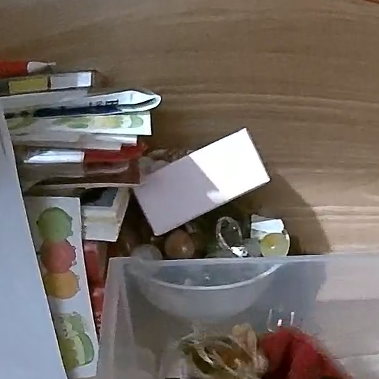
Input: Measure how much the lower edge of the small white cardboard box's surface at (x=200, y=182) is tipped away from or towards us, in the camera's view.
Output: 7 degrees away from us
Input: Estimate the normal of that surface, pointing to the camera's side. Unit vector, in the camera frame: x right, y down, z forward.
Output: x=-0.01, y=0.13, z=-0.99
